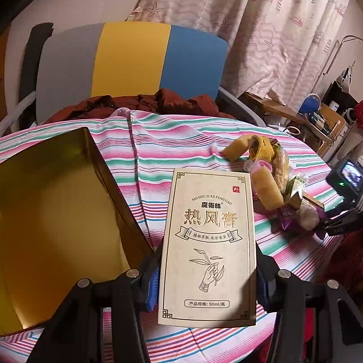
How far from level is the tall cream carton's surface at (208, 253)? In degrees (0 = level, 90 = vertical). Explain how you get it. Normal (right, down, forward): x=-0.07, y=-0.57, z=-0.82
Up: x=0.19, y=-0.70, z=-0.69
Result: 19°.
